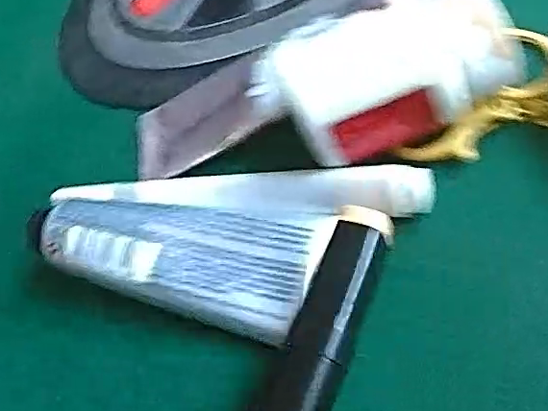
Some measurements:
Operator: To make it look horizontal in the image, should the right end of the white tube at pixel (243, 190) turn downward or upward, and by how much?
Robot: turn it 1 degree down
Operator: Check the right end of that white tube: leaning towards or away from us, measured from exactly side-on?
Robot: towards
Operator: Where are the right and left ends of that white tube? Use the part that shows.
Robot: (434, 191) and (51, 195)
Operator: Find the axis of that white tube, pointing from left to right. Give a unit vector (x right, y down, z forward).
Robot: (0.93, 0.00, -0.38)
